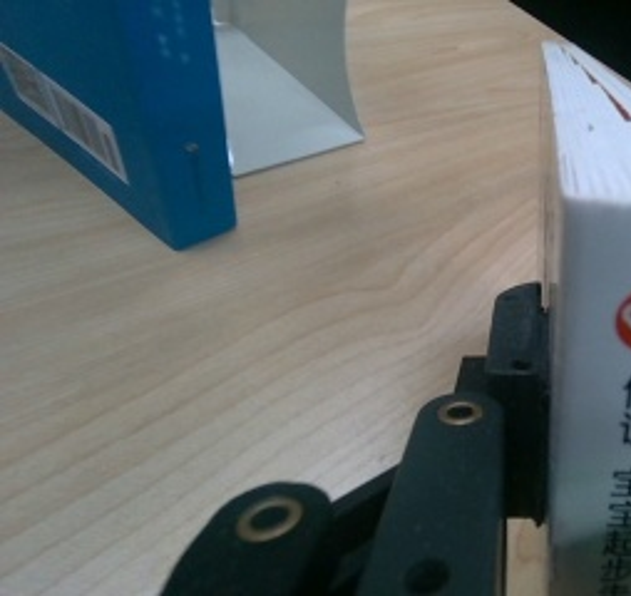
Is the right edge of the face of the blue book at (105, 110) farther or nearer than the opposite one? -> Nearer.
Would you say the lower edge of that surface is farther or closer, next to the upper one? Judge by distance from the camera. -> Farther.
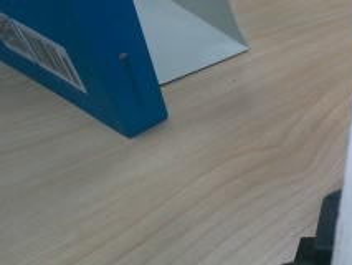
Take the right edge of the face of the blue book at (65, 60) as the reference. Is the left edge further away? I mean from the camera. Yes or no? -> Yes.
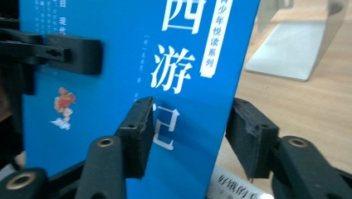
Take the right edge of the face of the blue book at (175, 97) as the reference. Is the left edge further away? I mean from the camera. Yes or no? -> Yes.
